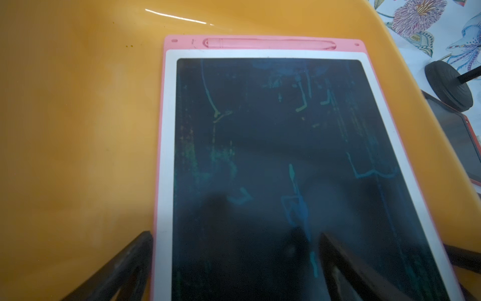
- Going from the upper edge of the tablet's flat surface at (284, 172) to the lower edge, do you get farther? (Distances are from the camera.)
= no
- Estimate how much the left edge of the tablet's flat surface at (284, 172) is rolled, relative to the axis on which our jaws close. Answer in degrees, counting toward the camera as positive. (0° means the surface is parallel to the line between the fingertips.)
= 6
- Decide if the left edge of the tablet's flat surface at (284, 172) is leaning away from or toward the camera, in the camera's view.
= toward
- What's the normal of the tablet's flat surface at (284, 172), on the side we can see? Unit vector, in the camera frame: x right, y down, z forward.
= [0.11, -0.29, -0.95]
